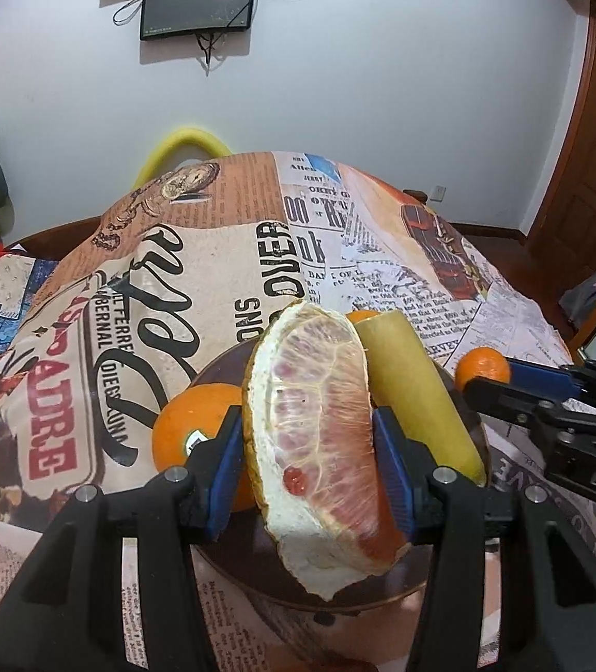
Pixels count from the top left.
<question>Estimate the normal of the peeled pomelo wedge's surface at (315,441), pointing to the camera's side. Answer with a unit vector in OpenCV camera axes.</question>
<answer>x=0.30, y=-0.52, z=-0.80</answer>
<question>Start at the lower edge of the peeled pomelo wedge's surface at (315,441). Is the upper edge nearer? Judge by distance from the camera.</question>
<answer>No.</answer>
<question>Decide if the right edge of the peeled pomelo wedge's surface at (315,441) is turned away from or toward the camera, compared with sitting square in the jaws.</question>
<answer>Away from the camera.</answer>
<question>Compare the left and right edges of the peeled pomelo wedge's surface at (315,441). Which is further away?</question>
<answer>The right edge.</answer>
